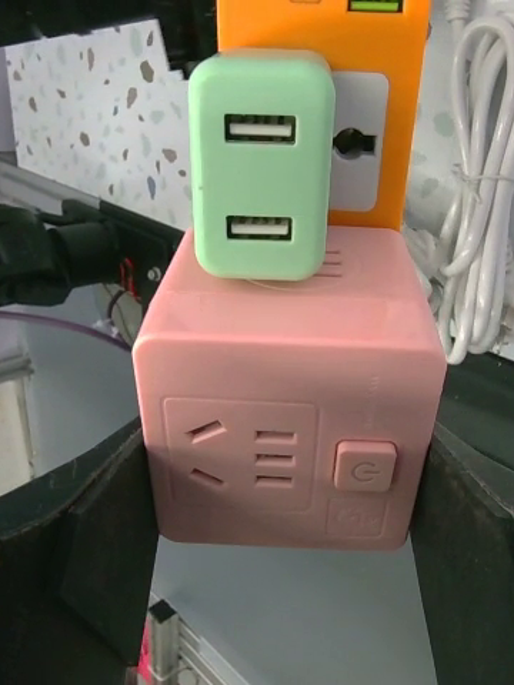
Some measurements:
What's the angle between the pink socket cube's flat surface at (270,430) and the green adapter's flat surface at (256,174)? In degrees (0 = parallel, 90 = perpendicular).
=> 4 degrees.
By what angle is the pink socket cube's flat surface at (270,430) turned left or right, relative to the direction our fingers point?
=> Left by 2 degrees.
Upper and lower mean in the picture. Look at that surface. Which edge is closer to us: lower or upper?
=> Upper.
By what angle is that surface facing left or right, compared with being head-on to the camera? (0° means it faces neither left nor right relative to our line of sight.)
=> Left by 5 degrees.
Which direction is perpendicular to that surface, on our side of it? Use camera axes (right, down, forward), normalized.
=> x=-0.09, y=0.50, z=-0.86
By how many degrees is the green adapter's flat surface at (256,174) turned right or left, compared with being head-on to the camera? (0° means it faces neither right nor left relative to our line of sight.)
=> Left by 2 degrees.
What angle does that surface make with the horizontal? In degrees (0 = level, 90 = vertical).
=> 45 degrees.
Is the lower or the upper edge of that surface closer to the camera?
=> Upper.
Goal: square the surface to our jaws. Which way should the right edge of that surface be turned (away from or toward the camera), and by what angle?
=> Turn it toward the camera by 1 degree.
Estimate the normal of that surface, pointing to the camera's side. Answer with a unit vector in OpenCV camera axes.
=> x=-0.03, y=0.51, z=-0.86
